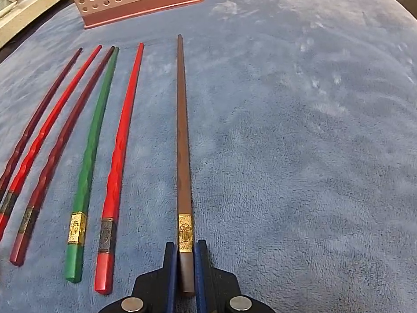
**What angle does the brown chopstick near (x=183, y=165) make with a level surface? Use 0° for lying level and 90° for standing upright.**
1°

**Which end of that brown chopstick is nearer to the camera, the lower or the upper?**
lower

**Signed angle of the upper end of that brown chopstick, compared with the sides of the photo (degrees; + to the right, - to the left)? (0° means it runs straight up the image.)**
-2

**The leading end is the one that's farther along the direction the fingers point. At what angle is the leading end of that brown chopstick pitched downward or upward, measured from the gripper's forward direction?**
40° up

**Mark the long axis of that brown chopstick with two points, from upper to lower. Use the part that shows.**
(x=179, y=35) and (x=187, y=295)

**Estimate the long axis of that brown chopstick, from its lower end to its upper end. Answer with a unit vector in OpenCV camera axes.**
(-0.08, -0.75, 0.65)

